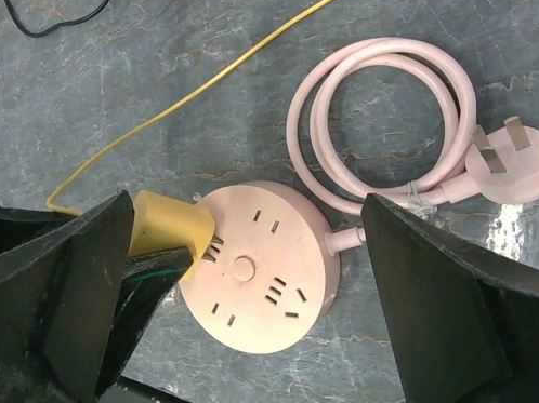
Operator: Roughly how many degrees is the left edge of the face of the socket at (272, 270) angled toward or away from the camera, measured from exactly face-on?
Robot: 25° away
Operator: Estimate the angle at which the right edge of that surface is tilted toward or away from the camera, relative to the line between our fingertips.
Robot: 27° toward
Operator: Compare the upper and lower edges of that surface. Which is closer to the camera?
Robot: upper
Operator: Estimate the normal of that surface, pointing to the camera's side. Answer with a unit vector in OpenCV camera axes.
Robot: x=-0.41, y=0.13, z=-0.90
